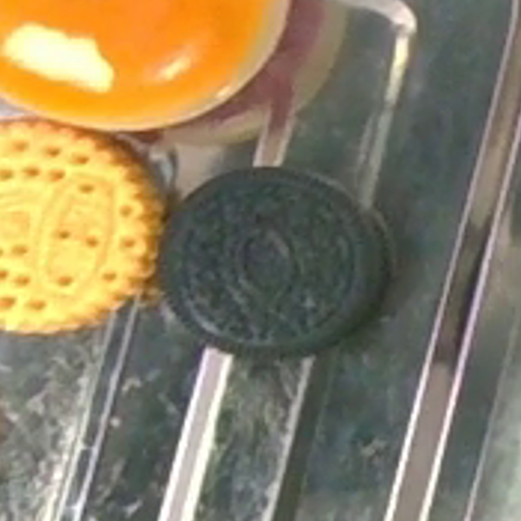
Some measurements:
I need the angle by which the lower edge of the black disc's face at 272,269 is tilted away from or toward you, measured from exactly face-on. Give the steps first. Normal (right, down, forward): [-0.27, -0.03, -0.96]
Result: 1° toward
